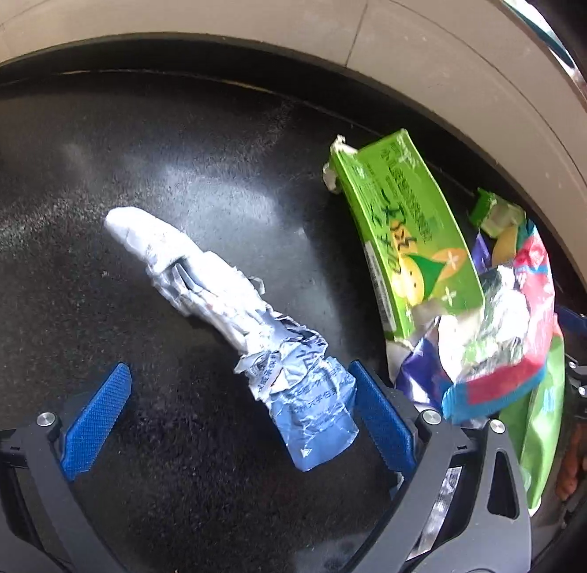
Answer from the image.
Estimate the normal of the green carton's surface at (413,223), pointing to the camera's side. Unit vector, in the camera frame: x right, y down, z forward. [-0.64, 0.00, -0.77]
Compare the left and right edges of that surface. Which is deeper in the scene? Left.
